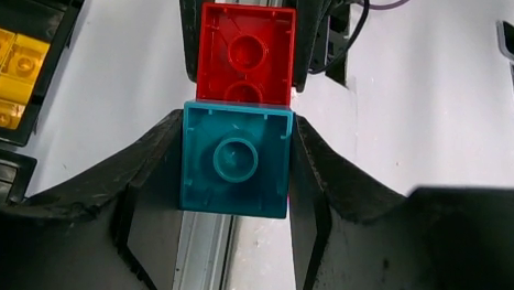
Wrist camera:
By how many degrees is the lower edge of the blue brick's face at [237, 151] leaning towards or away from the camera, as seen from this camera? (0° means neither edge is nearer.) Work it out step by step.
Normal (right, down, forward): x=-0.02, y=0.09, z=-1.00
Result: Away by 6 degrees.
